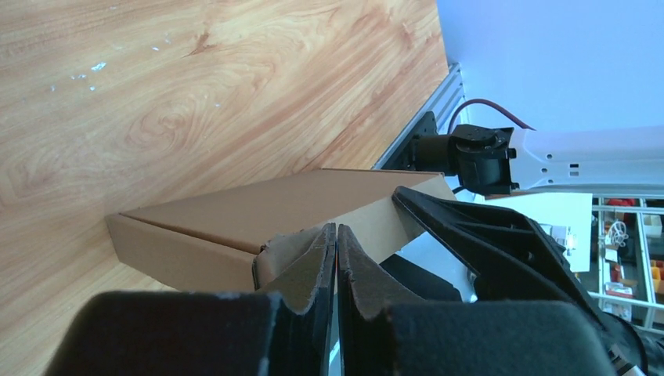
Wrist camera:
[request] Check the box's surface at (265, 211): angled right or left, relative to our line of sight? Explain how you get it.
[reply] Normal (right, down, forward): x=-0.08, y=-0.98, z=-0.19
Result: Left.
